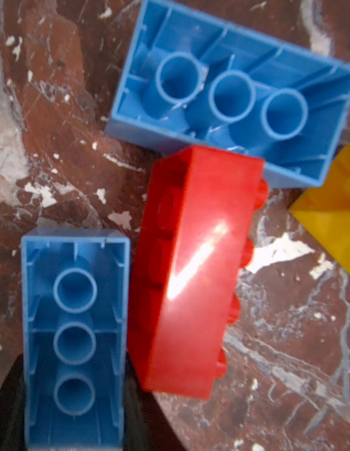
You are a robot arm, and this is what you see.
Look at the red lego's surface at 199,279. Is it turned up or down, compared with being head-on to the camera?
down

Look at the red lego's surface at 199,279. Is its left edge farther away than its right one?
no

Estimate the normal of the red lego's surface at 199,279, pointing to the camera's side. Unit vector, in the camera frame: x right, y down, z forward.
x=0.36, y=0.11, z=-0.93

